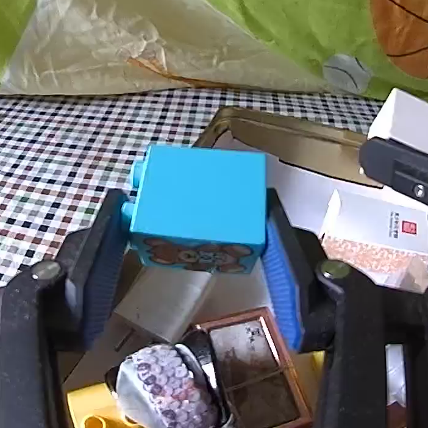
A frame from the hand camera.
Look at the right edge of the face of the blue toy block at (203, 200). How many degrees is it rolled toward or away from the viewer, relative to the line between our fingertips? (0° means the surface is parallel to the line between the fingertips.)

Toward by 1°.

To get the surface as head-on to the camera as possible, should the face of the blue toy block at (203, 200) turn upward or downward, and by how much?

Turn it down by 25°.

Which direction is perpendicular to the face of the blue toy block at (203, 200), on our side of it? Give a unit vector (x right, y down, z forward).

x=0.05, y=-0.39, z=-0.92

